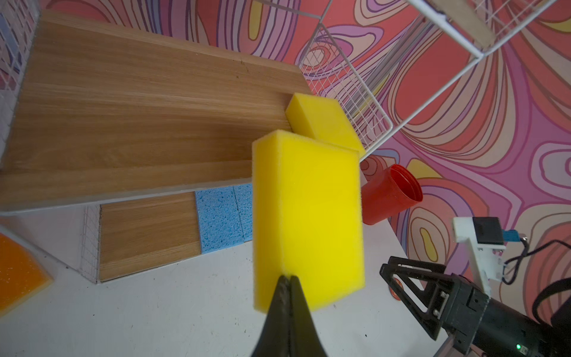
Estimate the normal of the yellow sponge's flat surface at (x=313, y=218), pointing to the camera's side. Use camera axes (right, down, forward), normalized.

x=0.56, y=-0.11, z=-0.82

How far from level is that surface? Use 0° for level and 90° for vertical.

25°

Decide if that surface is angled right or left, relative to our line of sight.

Right

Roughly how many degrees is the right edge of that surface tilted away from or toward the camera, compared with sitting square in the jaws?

Away by 34°

